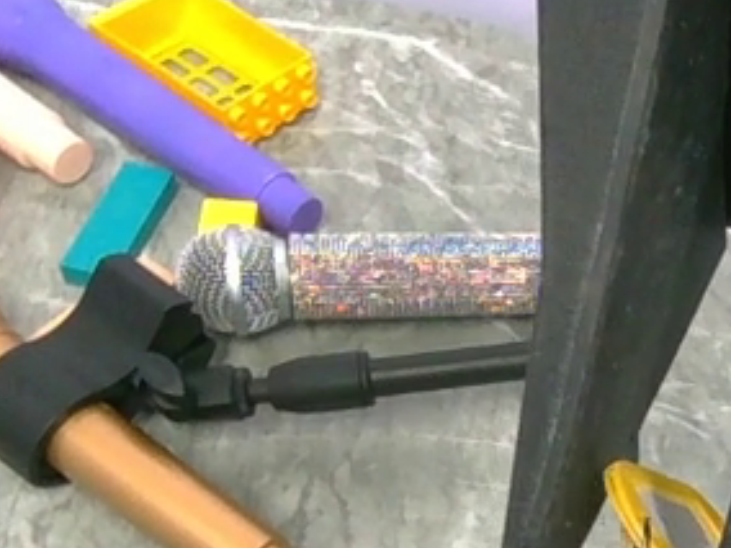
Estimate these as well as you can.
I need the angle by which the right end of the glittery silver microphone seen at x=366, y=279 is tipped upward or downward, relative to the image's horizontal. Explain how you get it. Ends: right x=540, y=276; left x=178, y=281
Result: Upward by 1°
